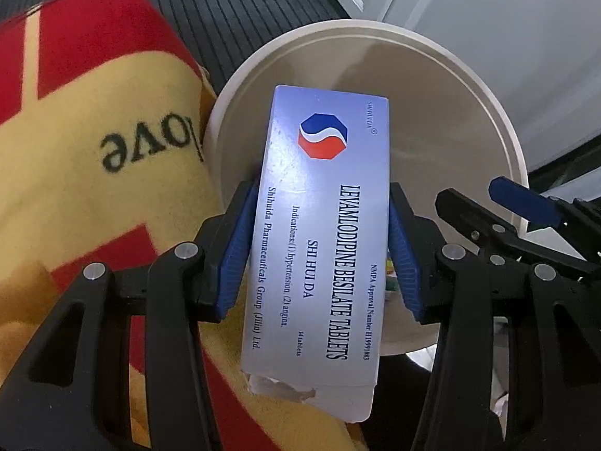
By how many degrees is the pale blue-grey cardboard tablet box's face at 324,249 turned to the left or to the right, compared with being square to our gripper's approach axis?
2° right

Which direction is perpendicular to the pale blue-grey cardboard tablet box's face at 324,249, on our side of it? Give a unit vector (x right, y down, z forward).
[-0.02, -0.12, -0.99]

